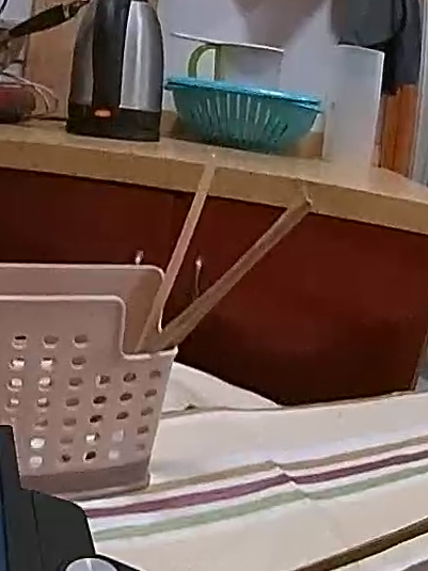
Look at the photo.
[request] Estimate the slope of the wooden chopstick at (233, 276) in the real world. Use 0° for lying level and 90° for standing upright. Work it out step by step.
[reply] Ends: right (308, 198); left (155, 351)
Axis, left to right (right, down, forward): [0.70, -0.68, -0.22]
Up: [0.17, -0.95, -0.27]
Result: 55°
